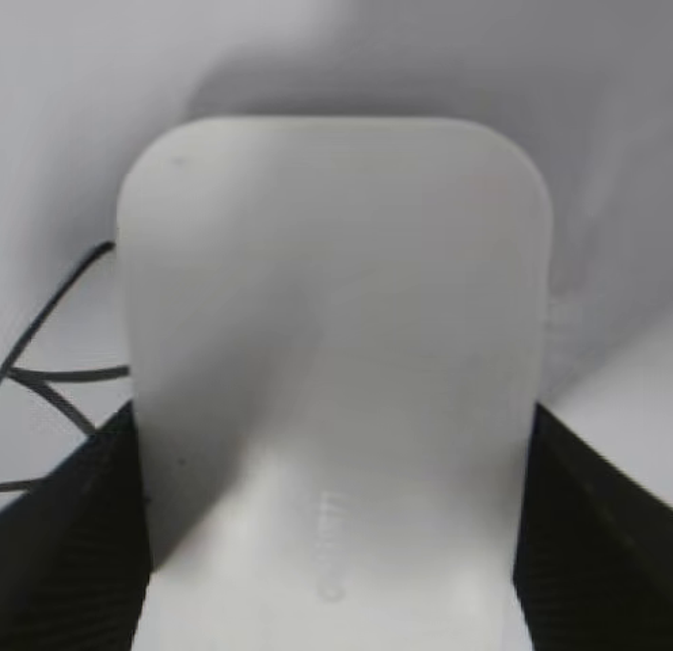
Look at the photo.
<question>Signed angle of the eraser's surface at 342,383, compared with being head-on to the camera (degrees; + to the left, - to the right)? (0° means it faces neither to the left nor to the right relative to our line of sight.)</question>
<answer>0</answer>
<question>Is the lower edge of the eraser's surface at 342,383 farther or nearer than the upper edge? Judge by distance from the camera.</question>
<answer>Farther</answer>
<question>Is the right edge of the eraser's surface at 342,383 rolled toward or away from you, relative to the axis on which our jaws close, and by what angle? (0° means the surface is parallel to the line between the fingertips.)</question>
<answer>2 degrees toward</answer>
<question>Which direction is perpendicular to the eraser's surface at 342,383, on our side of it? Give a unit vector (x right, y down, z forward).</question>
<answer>x=0.00, y=0.26, z=-0.97</answer>
